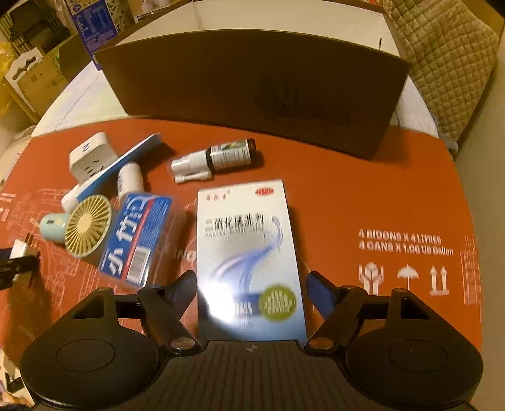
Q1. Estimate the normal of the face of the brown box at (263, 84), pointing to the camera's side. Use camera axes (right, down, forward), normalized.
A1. [-0.35, 0.84, -0.41]

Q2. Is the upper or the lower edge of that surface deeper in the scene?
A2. The lower edge.

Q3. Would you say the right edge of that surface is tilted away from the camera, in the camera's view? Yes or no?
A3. No.

